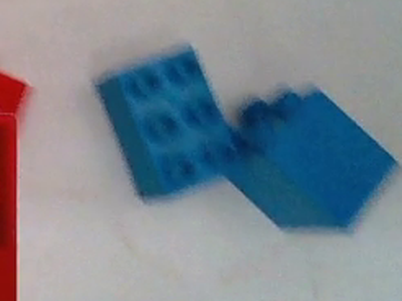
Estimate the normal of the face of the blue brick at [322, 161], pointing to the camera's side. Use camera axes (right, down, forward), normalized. (0.53, -0.10, -0.84)
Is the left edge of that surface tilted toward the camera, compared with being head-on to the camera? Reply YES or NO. YES
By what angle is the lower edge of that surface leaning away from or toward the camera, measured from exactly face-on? 7° toward the camera.
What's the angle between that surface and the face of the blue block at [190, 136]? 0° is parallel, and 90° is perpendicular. 0°.
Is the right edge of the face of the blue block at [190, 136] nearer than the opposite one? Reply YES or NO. NO
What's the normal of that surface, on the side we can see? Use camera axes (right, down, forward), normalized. (0.53, -0.10, -0.85)
